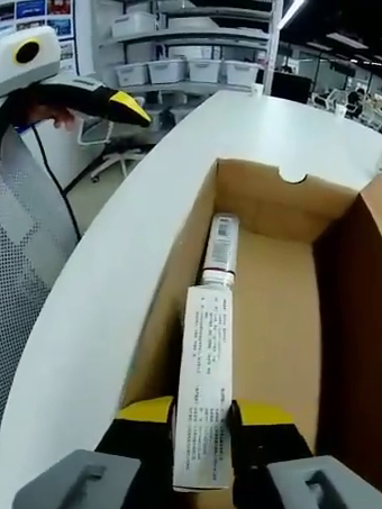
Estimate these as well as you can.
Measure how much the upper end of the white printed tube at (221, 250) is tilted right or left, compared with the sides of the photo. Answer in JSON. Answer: {"direction": "right", "degrees": 7}
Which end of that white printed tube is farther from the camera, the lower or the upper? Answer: upper
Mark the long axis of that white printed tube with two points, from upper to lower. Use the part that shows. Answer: (226, 213) and (217, 286)
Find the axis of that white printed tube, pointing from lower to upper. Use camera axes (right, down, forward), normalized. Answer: [0.17, -0.75, 0.64]
